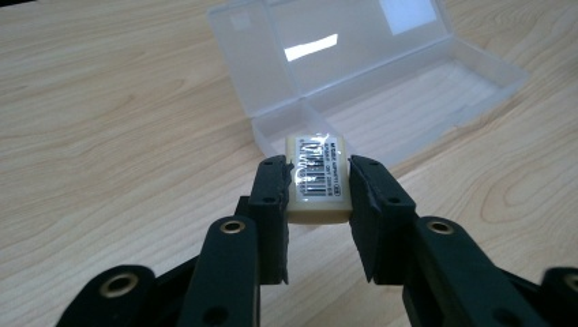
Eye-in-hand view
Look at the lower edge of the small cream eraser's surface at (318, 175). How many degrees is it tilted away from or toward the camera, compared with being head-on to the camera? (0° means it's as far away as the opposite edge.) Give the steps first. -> Normal (right, down, forward): (0.01, -0.55, -0.84)
Result: Toward the camera by 31 deg
